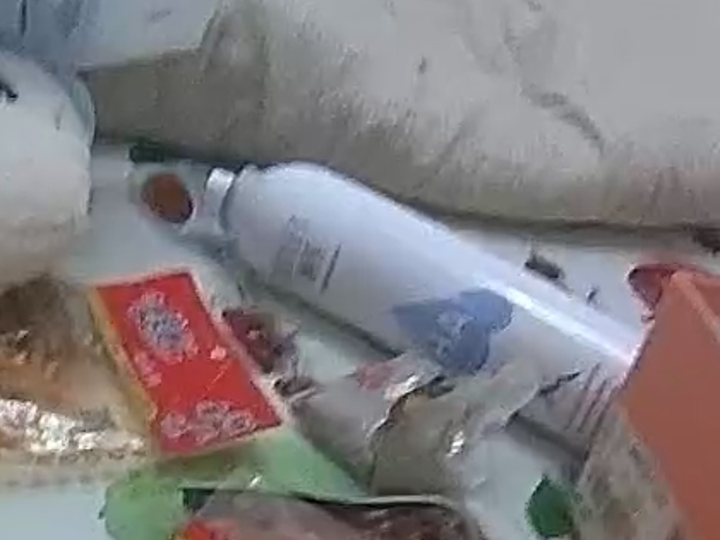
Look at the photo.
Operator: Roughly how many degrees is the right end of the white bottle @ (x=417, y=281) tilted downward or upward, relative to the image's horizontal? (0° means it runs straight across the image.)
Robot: Downward by 25°
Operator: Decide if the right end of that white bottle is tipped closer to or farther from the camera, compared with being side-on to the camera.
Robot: Closer to the camera
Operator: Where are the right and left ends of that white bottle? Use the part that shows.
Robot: (x=622, y=382) and (x=207, y=187)
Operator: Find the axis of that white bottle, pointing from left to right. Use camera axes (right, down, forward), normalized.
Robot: [0.88, 0.40, -0.26]
